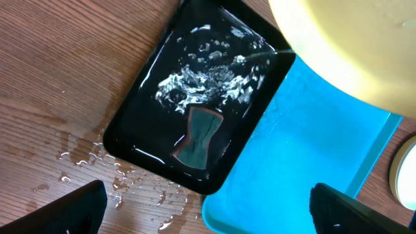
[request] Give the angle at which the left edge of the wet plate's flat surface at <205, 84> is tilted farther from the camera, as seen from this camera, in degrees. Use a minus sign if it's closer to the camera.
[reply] -13
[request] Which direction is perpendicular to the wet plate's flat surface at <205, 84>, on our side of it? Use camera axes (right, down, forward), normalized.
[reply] [0.23, 0.15, -0.96]
